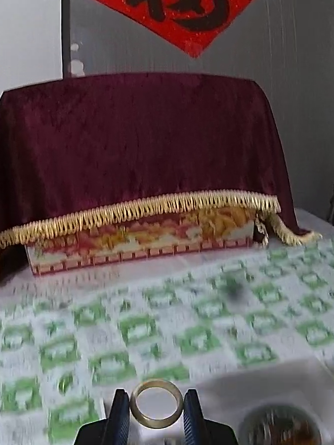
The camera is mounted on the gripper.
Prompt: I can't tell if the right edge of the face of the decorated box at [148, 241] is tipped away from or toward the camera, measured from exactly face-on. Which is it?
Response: Away

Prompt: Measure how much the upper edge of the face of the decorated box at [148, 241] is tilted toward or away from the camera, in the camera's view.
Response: 23 deg toward

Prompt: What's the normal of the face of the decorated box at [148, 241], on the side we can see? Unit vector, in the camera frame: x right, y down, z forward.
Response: (0.25, 0.33, -0.91)

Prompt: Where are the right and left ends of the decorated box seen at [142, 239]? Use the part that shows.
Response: [256, 224] and [28, 261]

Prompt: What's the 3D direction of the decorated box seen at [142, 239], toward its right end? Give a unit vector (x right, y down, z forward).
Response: (0.97, -0.13, 0.22)

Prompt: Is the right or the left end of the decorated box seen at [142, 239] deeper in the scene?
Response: Right

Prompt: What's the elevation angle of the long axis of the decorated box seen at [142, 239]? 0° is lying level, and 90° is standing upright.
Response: 2 deg

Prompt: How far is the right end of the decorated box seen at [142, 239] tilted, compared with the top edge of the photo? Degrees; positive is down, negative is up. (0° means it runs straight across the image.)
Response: -9

